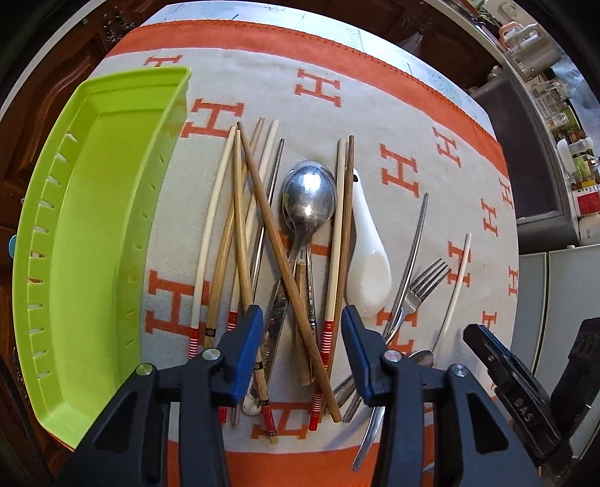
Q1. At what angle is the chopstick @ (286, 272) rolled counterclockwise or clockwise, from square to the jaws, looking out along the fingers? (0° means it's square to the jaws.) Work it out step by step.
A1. Ends: upper (238, 121); lower (339, 421)
Axis, lower to upper (right, down, forward): x=-0.32, y=-0.94, z=0.12
Fingers: x=-0.02, y=-0.22, z=0.98
Result: CCW by 20°

